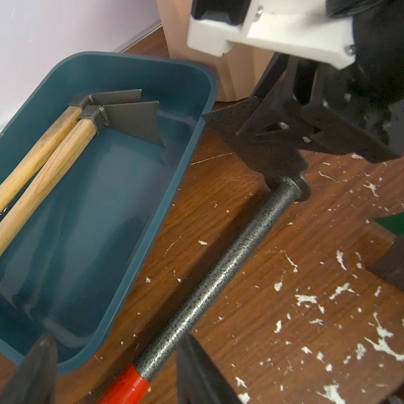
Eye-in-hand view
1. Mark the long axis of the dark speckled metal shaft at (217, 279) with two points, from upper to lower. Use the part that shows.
(295, 182) and (140, 374)
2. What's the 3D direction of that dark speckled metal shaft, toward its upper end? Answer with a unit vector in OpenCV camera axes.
x=0.62, y=-0.68, z=0.39
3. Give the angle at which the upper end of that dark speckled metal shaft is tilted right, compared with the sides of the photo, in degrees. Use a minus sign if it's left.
39
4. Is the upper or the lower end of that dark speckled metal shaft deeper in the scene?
The upper end.
